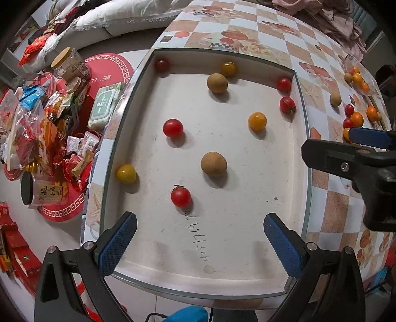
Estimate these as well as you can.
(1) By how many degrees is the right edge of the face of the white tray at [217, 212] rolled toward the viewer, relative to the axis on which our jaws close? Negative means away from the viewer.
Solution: 2
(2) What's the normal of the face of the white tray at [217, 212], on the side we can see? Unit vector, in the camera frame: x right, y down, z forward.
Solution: [-0.02, -0.23, -0.97]
